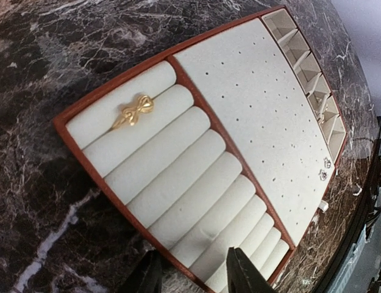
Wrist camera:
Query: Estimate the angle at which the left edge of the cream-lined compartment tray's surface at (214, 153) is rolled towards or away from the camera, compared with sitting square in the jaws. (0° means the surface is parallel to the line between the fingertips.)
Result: 28° towards.
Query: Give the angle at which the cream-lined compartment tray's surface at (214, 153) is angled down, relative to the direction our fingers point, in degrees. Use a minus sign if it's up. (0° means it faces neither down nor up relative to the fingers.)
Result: -28
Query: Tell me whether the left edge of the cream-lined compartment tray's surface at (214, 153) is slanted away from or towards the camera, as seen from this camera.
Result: Towards.
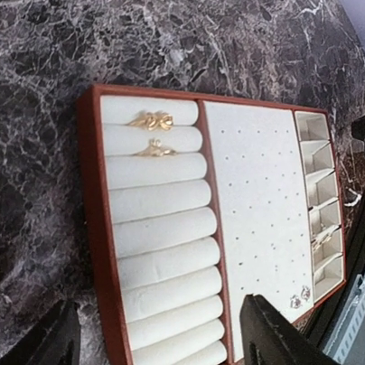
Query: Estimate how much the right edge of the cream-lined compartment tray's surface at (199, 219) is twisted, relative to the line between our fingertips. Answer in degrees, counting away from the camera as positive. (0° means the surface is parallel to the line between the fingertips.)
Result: 33
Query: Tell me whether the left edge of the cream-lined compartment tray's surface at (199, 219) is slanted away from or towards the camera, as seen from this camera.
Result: Towards.
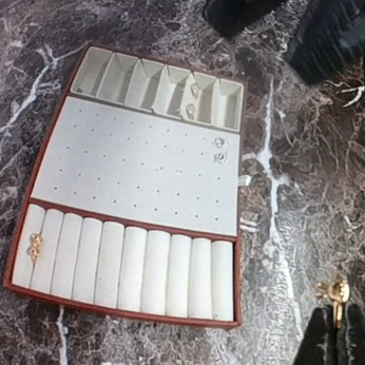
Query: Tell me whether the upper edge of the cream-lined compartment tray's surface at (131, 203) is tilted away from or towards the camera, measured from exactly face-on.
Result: Away.
